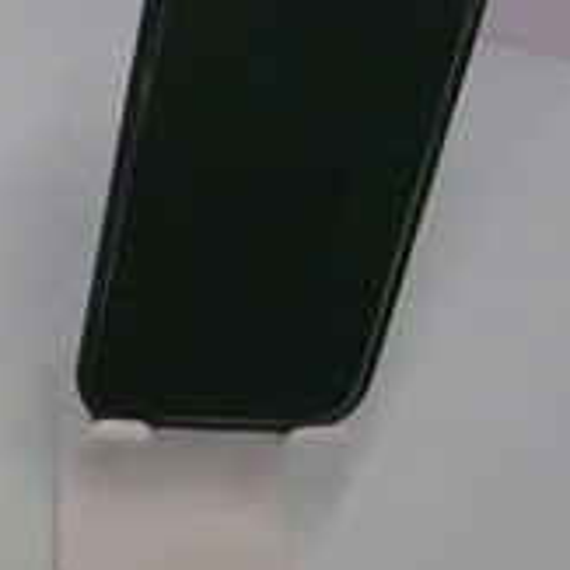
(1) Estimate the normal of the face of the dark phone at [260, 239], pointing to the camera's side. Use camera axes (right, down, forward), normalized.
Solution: [0.20, 0.19, -0.96]
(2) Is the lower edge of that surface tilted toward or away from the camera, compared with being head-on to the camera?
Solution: away from the camera
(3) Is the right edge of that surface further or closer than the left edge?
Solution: further
